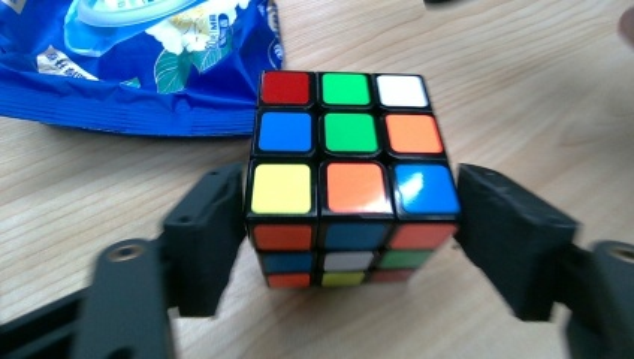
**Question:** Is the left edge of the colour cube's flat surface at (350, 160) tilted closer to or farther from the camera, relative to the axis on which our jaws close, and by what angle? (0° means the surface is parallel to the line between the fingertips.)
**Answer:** 3° closer to the camera.

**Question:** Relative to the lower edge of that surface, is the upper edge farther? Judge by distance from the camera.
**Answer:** Yes.

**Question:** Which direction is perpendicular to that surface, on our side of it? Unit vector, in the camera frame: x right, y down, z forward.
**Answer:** (0.05, -0.53, -0.85)

